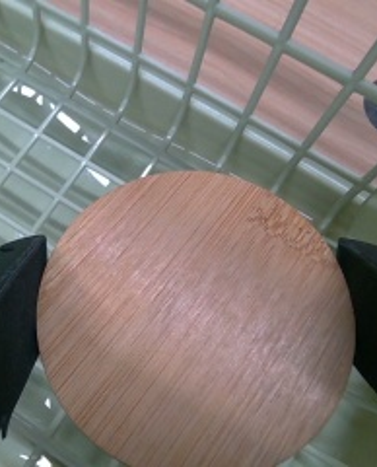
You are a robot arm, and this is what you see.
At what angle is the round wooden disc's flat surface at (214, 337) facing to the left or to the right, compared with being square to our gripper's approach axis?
Right by 5°.
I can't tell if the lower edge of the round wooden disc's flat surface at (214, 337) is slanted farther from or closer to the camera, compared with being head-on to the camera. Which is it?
Closer.
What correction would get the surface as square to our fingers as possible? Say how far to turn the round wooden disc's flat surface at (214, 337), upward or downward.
Turn it down by 40°.
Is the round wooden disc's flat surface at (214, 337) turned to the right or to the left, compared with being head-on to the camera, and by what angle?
Right by 13°.
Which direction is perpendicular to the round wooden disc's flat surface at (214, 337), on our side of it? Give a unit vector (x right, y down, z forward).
[0.16, -0.38, -0.91]
